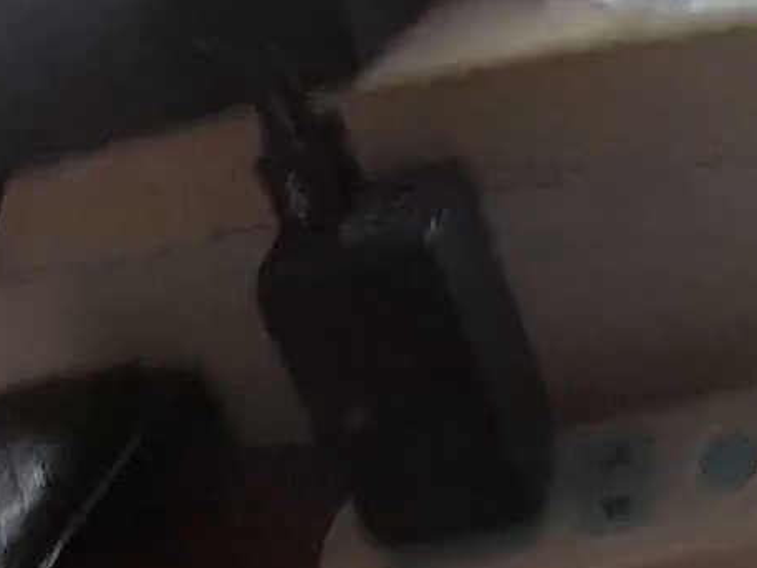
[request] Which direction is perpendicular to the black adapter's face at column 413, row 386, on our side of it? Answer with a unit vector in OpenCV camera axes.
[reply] x=-0.19, y=0.46, z=-0.87
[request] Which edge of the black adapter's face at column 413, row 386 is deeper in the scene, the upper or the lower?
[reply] lower
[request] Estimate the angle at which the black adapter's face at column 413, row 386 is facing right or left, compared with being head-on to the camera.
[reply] 11 deg left
